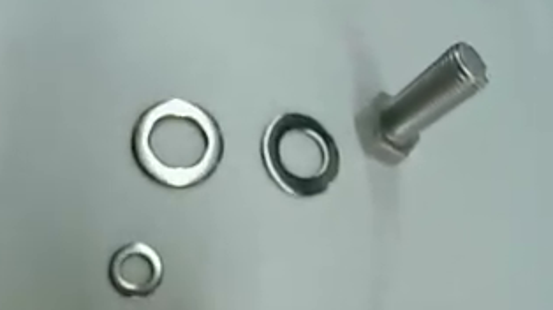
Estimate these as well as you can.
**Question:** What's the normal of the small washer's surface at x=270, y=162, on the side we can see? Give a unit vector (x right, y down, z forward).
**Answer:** x=0.38, y=-0.34, z=-0.86

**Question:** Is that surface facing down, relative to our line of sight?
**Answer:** no

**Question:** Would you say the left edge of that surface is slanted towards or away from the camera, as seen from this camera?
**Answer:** towards the camera

